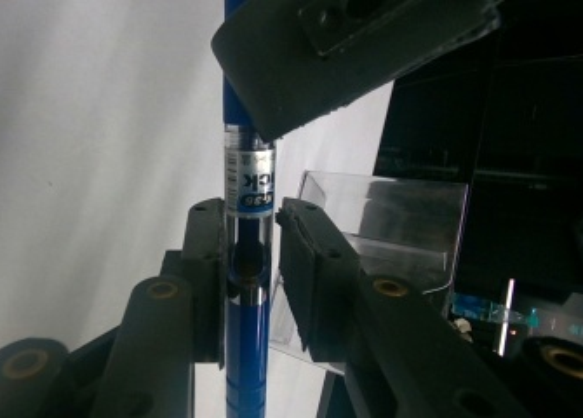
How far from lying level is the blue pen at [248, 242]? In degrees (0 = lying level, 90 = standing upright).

0°.

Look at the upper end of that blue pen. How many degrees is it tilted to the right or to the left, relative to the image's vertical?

0°.

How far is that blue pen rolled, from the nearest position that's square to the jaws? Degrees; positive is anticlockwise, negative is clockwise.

2

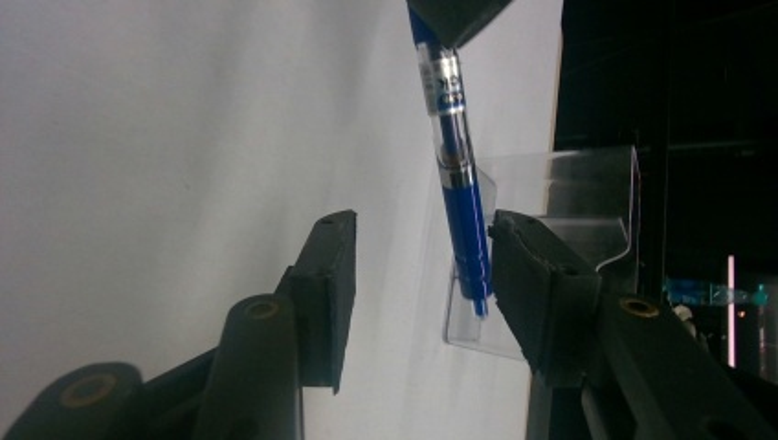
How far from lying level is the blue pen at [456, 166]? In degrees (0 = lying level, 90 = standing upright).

0°.

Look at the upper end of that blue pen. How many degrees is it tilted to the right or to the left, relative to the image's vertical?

Left by 9°.

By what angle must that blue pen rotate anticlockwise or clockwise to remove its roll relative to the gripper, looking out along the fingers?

Turn it clockwise by 13°.

